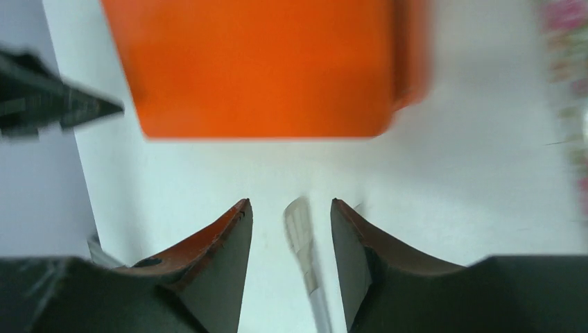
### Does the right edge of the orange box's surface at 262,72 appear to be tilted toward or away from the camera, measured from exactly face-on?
toward the camera

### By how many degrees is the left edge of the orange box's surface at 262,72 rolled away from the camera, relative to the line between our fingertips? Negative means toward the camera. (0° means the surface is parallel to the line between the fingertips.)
36

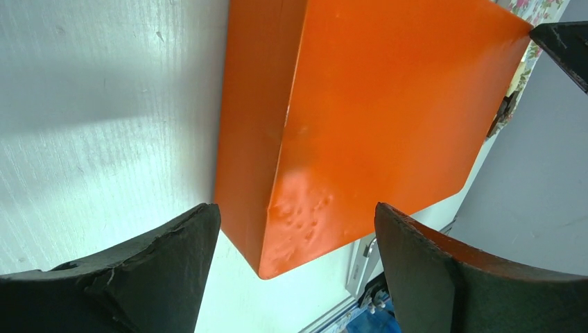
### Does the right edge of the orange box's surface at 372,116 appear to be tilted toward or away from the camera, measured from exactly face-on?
away from the camera

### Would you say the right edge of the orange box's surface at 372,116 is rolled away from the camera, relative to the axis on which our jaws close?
yes

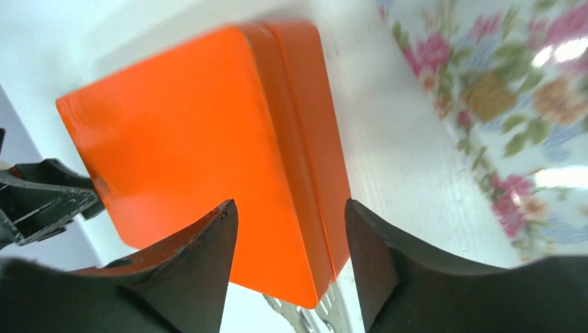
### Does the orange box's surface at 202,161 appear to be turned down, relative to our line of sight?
yes

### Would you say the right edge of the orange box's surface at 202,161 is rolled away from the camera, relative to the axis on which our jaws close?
no

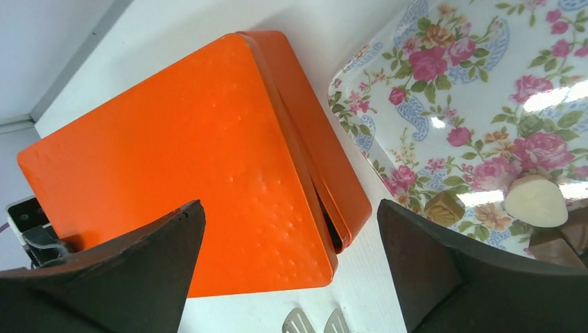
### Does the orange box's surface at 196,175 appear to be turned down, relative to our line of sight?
yes

